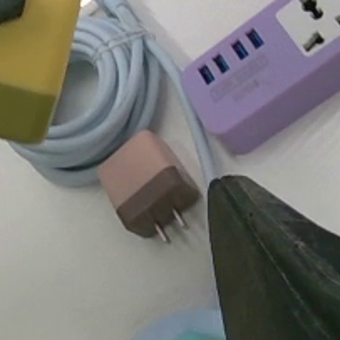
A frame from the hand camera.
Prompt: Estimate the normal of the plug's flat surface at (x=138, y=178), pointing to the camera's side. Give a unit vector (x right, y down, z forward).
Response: x=-0.49, y=-0.34, z=-0.81

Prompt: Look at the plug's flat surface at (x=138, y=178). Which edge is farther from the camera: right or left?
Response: The left edge.

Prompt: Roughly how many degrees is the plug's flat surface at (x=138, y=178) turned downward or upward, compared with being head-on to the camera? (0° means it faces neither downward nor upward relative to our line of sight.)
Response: Upward by 23°.

